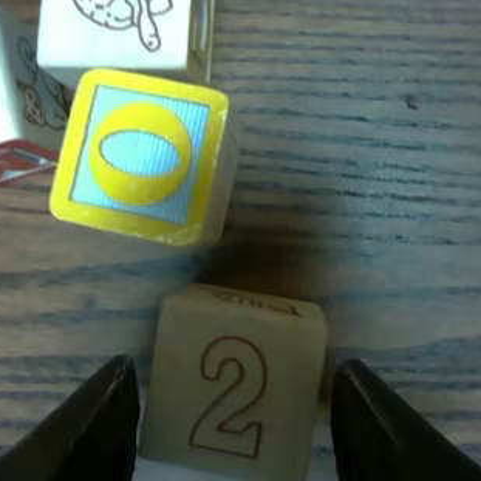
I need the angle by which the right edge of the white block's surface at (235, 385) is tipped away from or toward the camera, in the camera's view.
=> 4° toward the camera
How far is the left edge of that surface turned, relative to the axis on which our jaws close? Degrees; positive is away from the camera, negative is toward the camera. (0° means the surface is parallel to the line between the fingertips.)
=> 4
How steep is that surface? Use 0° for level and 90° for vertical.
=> 5°
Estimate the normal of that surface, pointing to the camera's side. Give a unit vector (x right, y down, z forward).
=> x=-0.06, y=-0.07, z=-1.00
